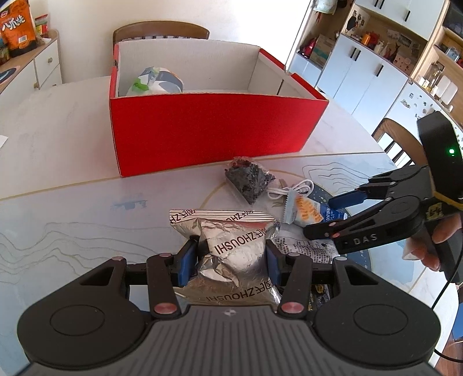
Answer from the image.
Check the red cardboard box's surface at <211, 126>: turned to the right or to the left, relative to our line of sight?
Right.
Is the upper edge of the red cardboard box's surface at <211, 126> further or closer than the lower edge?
Closer.
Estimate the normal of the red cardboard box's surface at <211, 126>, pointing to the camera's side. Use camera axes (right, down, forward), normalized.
[0.37, 0.81, -0.46]
